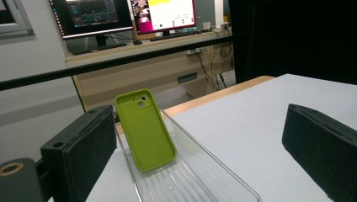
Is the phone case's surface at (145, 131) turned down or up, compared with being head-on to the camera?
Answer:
up
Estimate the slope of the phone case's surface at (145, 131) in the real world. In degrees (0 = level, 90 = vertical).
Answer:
44 degrees
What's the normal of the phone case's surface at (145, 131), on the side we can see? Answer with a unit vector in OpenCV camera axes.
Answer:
x=0.20, y=-0.46, z=-0.86
